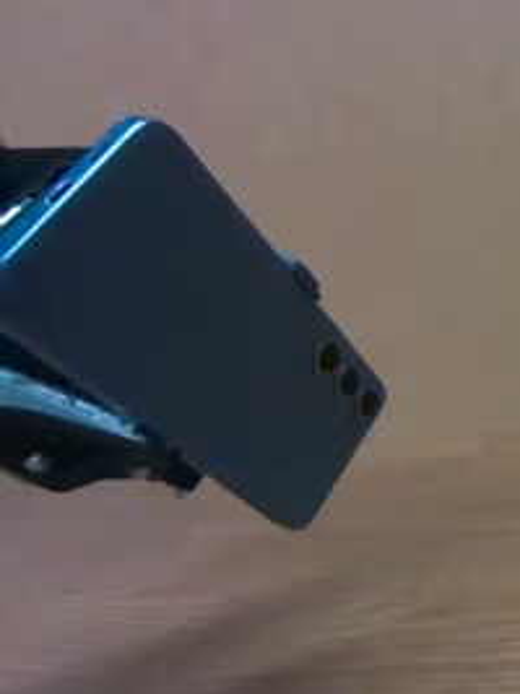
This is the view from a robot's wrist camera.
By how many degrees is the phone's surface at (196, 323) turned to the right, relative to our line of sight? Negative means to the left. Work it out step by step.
Normal (right, down, forward): [0.70, 0.18, -0.69]
Result: 43

